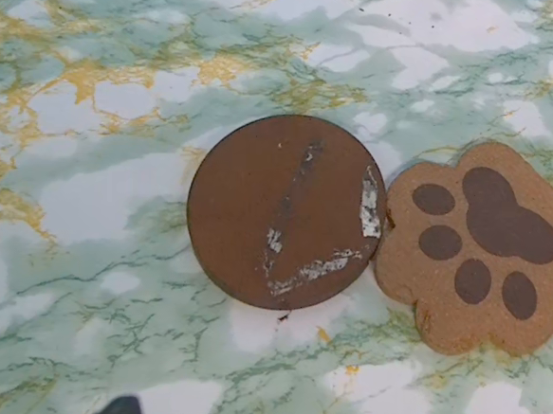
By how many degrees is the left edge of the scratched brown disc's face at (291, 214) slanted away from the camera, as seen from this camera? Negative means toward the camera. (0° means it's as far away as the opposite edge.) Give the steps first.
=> Normal (right, down, forward): (-0.06, -0.49, -0.87)
Result: 3
